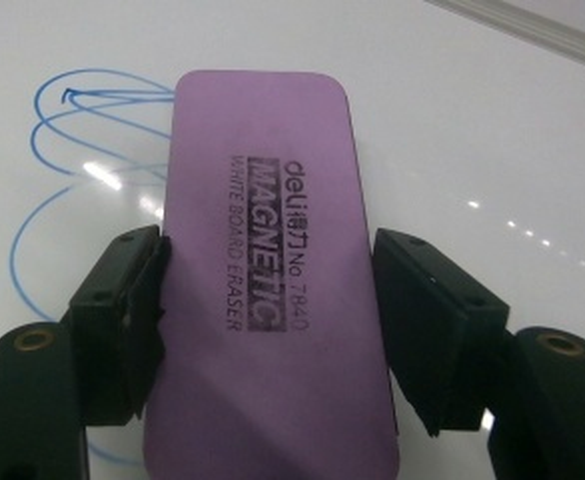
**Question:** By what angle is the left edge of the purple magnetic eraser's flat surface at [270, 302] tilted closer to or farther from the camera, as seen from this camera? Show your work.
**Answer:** Normal (right, down, forward): (0.15, -0.40, -0.90)
Result: 7 degrees closer

